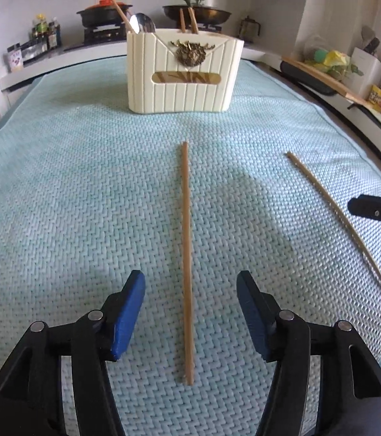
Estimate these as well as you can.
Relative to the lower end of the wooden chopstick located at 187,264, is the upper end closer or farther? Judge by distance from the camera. Farther.
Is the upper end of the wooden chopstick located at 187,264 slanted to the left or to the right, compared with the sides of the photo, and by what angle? 1° to the left.
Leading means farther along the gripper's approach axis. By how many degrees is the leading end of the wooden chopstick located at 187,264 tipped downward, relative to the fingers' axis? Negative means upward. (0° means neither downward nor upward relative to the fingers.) -40
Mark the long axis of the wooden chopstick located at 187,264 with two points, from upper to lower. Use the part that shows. 185,141 and 190,385
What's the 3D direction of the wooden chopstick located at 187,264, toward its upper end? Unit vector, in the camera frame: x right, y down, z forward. x=-0.03, y=-0.81, z=0.58
